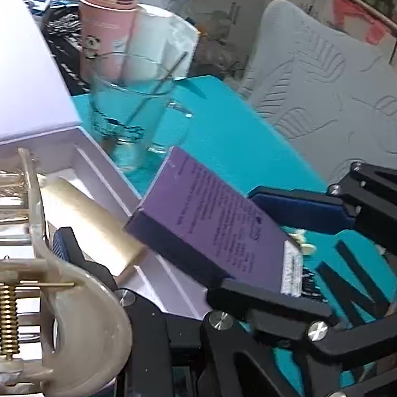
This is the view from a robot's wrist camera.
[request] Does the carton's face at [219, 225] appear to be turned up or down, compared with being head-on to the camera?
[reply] Up.
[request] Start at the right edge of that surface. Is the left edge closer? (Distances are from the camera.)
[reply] Yes.
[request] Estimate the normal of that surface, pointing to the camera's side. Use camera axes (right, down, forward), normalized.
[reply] (0.57, -0.57, -0.60)
